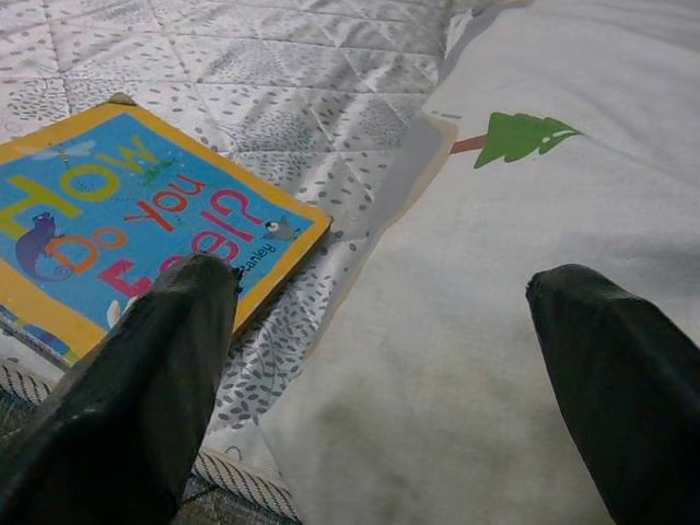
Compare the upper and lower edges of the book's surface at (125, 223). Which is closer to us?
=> Lower.
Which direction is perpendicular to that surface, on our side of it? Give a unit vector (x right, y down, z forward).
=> (0.29, -0.65, -0.70)
